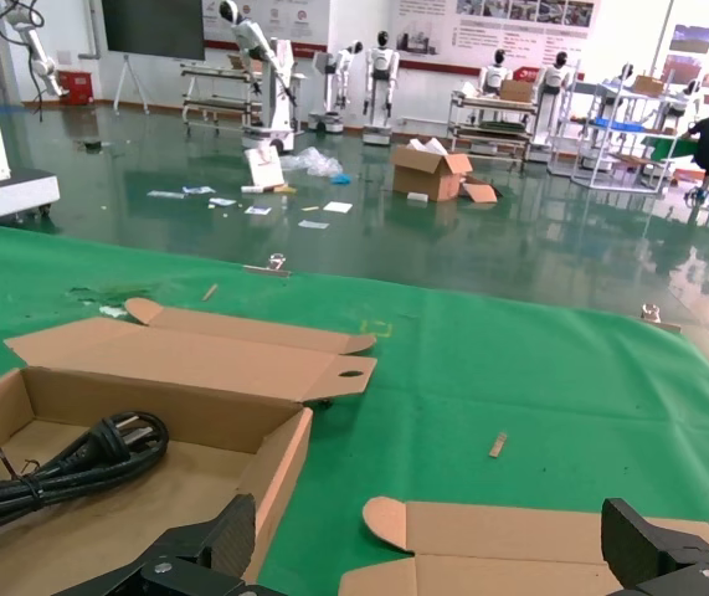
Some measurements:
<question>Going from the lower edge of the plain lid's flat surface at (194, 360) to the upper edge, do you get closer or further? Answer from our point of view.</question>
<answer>Further</answer>
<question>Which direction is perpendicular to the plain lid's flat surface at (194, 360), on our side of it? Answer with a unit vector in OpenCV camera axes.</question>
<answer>x=0.12, y=-0.98, z=-0.13</answer>
